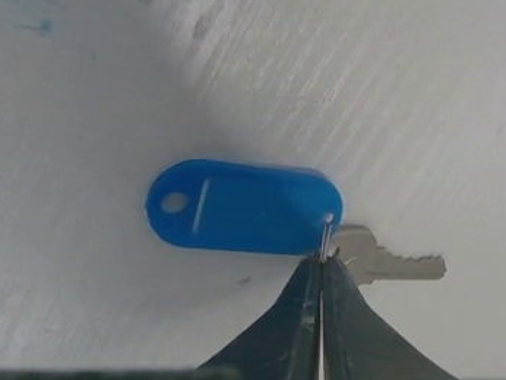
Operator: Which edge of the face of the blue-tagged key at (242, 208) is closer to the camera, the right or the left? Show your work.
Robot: Normal (right, down, forward): x=0.30, y=0.45, z=-0.84
Result: the left edge
